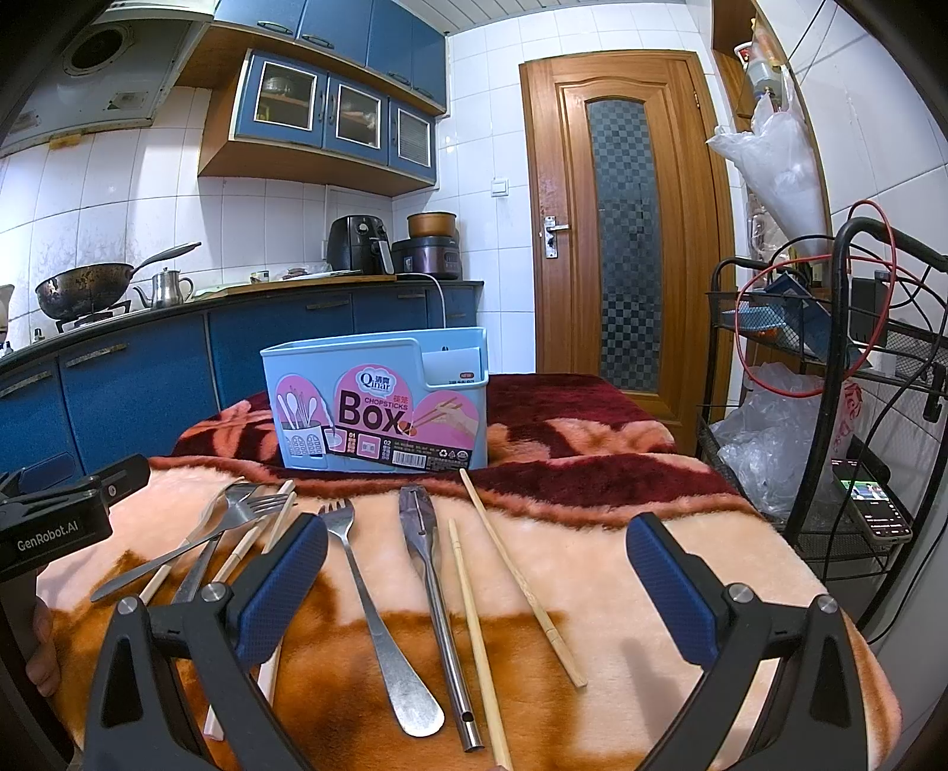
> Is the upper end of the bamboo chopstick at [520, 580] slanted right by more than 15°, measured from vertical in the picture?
No.
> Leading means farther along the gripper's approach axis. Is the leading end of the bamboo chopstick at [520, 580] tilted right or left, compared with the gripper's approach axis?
Left.
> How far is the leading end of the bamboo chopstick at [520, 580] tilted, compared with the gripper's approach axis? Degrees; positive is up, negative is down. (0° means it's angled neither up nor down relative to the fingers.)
2
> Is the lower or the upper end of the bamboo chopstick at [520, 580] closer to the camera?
The lower end.
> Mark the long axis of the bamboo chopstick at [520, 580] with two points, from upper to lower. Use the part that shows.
[458, 470] and [584, 686]
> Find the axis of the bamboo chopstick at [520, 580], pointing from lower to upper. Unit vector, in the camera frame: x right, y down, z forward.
(-0.27, -0.21, 0.94)
